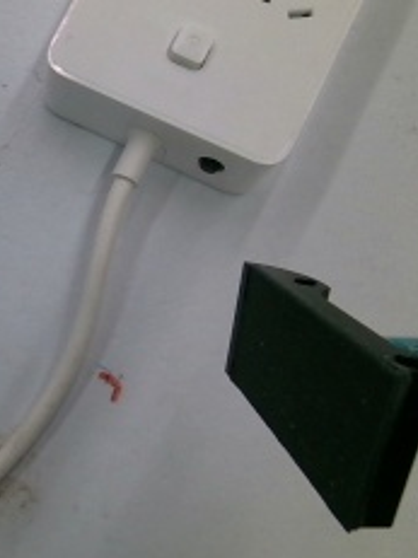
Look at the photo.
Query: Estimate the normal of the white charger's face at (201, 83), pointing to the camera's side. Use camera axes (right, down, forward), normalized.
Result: [0.30, -0.15, -0.94]
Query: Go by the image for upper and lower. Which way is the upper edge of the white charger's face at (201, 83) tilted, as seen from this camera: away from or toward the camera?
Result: away
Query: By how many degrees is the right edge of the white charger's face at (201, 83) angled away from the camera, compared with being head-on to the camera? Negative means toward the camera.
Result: 17
